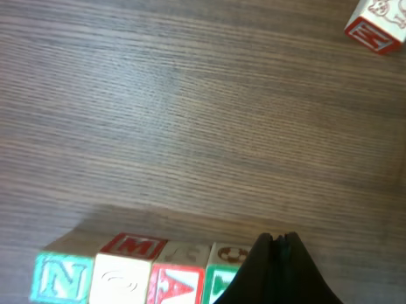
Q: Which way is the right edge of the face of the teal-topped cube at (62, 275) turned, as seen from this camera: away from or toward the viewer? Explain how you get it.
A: Normal (right, down, forward): x=-0.18, y=0.11, z=-0.98
Result: Toward.
